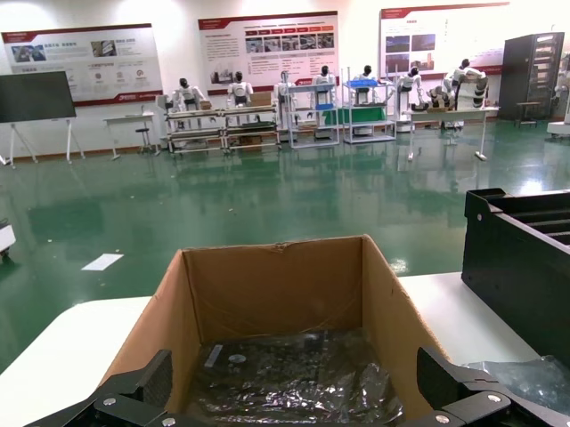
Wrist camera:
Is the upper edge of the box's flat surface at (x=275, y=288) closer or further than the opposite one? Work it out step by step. Normal (right, down, forward): [0.00, 0.30, -0.95]
Result: closer
